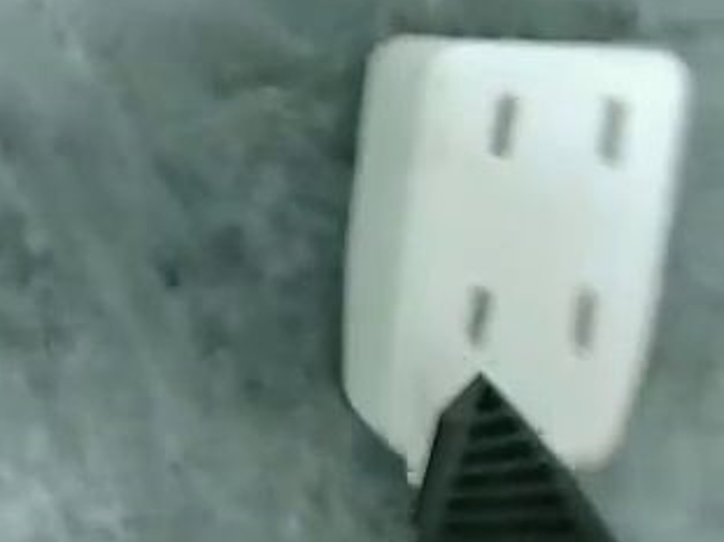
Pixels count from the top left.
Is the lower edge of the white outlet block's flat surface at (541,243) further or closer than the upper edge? Further.
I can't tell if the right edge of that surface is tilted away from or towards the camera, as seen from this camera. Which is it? Away.
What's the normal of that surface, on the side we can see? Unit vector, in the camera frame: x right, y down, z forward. (0.33, 0.16, -0.93)
